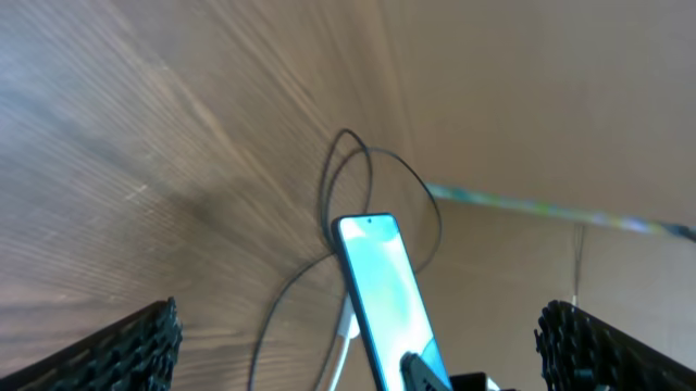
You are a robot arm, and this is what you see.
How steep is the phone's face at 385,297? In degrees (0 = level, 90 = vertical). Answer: 35°
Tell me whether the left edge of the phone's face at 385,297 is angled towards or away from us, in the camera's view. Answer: towards
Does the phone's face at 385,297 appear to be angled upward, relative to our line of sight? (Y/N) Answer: Y
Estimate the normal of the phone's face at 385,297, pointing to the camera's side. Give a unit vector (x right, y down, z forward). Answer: [0.68, -0.35, -0.64]
